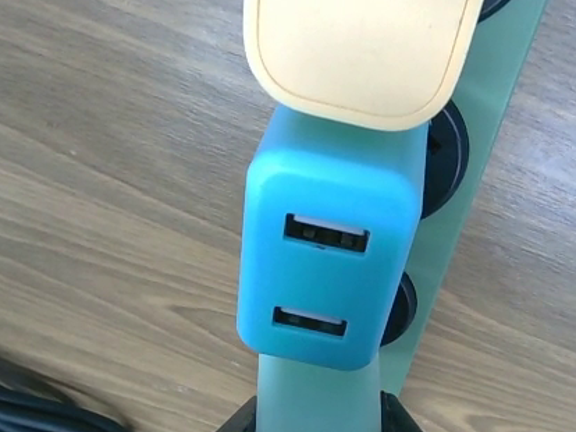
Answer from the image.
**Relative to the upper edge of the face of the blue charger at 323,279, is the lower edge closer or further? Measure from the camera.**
Further.

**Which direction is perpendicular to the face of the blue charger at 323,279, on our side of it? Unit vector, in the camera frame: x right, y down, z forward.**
x=-0.18, y=0.53, z=-0.83

